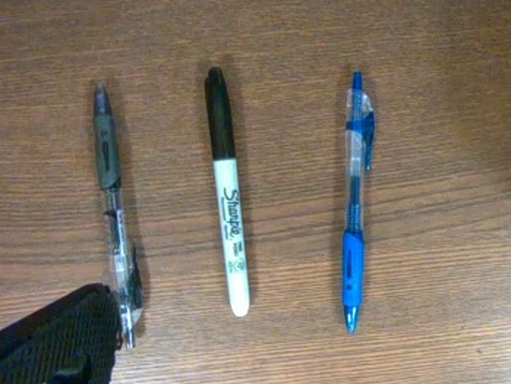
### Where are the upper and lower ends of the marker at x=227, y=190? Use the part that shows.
x=214, y=68 and x=242, y=316

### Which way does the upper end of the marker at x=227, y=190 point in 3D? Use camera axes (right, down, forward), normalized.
[-0.12, -0.99, -0.07]

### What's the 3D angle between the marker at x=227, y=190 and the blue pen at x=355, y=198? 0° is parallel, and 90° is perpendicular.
10°

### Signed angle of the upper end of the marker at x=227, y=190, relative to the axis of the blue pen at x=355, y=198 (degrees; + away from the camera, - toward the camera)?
-1

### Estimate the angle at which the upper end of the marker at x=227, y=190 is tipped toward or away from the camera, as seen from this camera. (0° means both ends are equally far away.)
4° toward

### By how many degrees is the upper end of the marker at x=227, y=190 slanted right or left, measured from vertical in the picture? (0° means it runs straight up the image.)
6° left

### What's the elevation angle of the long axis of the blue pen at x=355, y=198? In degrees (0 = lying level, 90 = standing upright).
3°

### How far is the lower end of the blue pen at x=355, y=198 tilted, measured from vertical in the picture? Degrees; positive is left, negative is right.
3

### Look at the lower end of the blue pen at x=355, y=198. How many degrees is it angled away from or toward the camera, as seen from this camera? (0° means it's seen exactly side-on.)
3° away

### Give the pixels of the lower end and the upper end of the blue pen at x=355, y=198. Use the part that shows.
x=349, y=331 and x=361, y=72

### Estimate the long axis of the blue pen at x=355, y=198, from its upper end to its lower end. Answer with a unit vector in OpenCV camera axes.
[-0.05, 1.00, 0.05]

